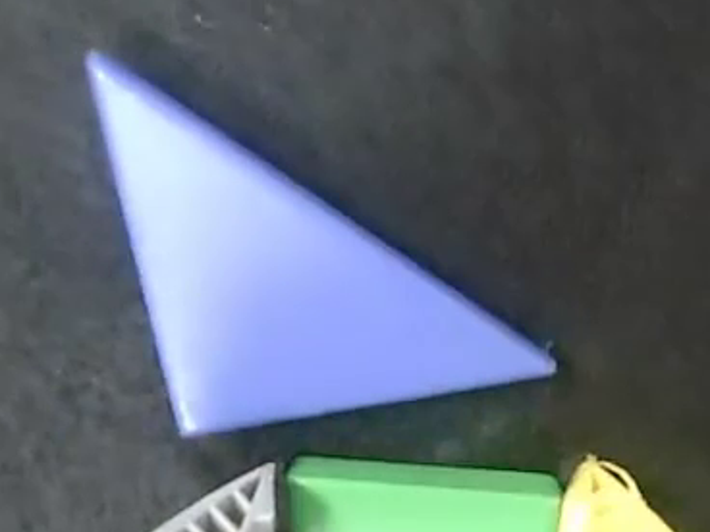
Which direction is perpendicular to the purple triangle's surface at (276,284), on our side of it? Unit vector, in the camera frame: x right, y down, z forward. x=-0.10, y=0.17, z=-0.98
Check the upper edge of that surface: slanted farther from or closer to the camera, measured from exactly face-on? Closer
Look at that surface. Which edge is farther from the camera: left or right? Left
